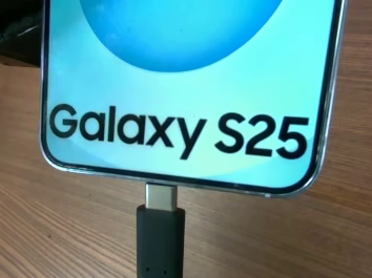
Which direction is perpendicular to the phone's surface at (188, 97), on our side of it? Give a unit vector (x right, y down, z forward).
x=-0.26, y=-0.04, z=-0.97
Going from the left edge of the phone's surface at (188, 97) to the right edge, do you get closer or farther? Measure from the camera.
closer
